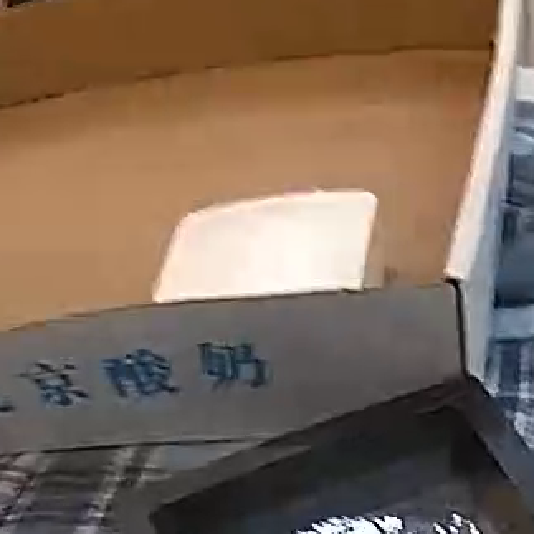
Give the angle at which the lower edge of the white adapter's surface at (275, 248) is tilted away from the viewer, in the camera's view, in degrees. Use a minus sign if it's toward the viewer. -55
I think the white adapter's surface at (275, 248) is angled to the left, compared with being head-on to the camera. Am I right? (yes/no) yes
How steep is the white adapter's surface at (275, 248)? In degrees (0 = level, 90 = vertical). 5°
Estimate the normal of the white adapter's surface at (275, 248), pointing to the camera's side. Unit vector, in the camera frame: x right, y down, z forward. (-0.22, -0.79, -0.57)
